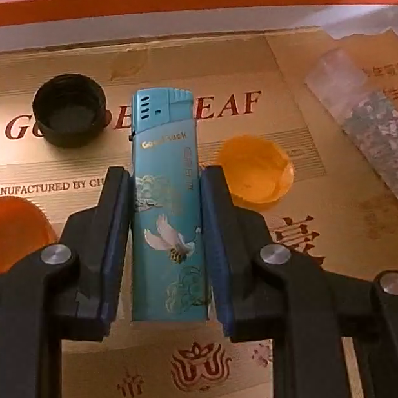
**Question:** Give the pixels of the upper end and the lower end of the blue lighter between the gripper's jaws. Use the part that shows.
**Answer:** (164, 87) and (167, 321)

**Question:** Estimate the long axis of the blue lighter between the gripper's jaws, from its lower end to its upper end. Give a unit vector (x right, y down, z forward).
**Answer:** [-0.05, -0.93, 0.35]

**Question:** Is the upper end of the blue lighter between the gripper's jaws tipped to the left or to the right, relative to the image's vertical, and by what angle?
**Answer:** To the left by 1°.

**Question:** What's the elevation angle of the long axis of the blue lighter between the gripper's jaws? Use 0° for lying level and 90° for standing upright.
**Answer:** 2°.

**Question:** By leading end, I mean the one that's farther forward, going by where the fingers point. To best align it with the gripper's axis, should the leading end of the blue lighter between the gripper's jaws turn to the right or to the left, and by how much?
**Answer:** Turn it to the right by 1°.

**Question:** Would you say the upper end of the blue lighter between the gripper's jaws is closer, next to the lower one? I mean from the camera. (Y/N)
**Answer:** N

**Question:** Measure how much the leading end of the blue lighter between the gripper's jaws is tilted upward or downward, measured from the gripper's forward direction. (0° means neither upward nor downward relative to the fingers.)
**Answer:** Upward by 36°.

